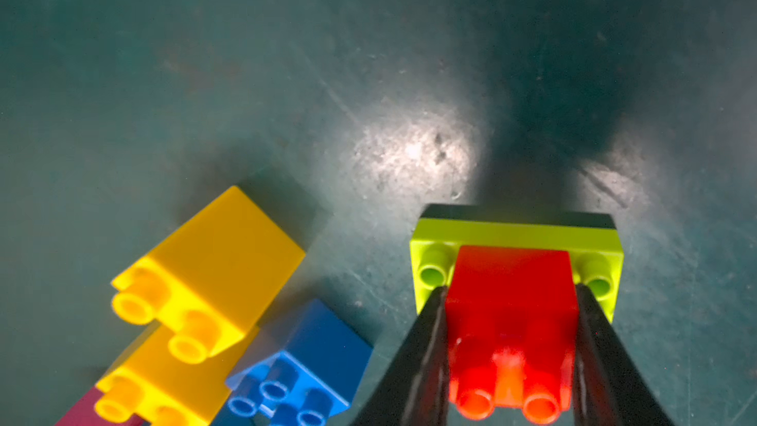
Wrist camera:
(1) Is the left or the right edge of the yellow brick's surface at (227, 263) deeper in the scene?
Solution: right
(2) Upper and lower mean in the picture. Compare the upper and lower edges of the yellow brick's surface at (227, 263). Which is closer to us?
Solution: lower
